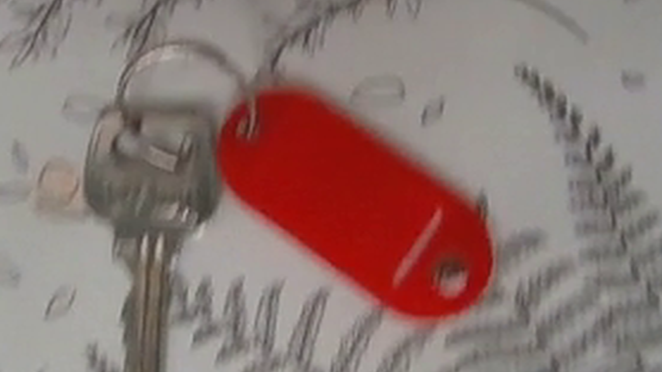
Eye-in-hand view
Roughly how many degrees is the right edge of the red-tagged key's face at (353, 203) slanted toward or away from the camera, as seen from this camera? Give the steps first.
Normal (right, down, forward): (-0.01, 0.01, -1.00)
Result: 1° away.
